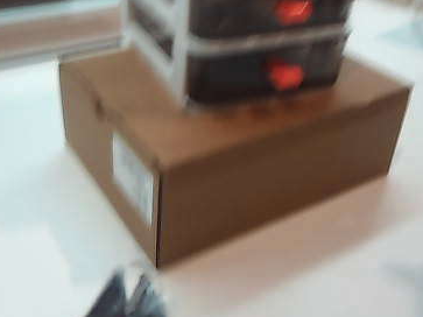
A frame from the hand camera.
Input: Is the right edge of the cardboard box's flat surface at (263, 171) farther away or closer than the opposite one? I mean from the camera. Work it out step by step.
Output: Normal (right, down, forward): [0.56, 0.51, -0.66]
Result: farther away
